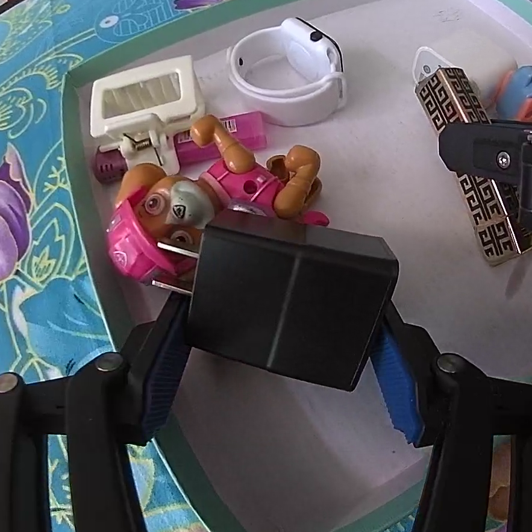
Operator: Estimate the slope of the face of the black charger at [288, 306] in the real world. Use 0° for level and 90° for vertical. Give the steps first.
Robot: Normal (right, down, forward): (-0.17, 0.28, -0.95)
Up: (-0.08, -0.32, -0.94)
Result: 35 degrees
